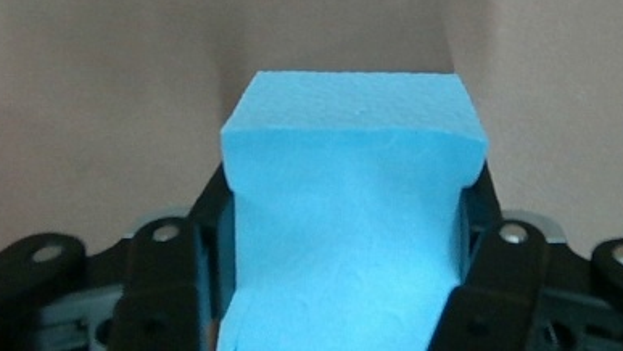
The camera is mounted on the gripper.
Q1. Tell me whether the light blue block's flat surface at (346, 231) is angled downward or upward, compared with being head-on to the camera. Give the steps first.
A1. Normal (right, down, forward): x=-0.07, y=0.38, z=-0.92
Result: Downward.

